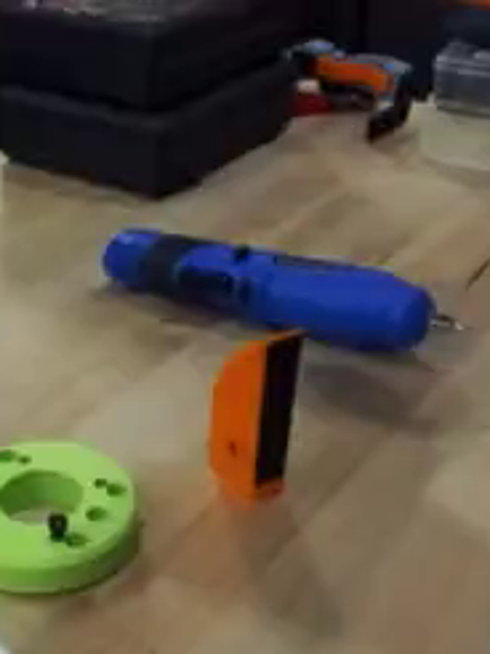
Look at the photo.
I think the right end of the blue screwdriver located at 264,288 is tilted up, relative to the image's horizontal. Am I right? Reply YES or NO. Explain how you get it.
Ends: right 429,326; left 105,250
Result: NO
